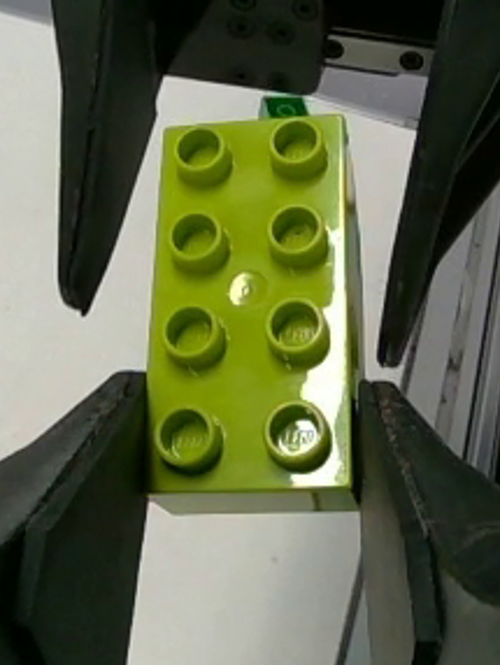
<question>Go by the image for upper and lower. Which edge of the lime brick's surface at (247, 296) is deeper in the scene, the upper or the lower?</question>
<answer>upper</answer>
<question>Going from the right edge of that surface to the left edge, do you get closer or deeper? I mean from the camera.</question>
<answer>deeper</answer>
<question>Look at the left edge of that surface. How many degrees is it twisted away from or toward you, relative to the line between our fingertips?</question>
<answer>6 degrees away</answer>
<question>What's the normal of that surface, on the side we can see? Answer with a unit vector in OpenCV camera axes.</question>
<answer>x=-0.14, y=-0.37, z=-0.92</answer>
